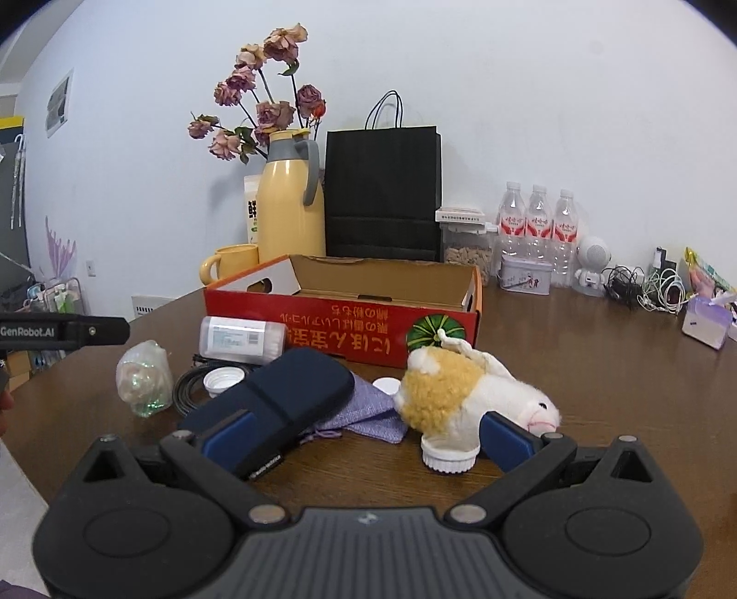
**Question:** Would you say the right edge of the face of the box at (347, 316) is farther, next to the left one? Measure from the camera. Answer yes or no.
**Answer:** no

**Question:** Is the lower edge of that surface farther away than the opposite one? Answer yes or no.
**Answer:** yes

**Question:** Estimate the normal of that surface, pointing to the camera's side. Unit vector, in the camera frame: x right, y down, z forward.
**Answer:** [-0.28, 0.33, -0.90]

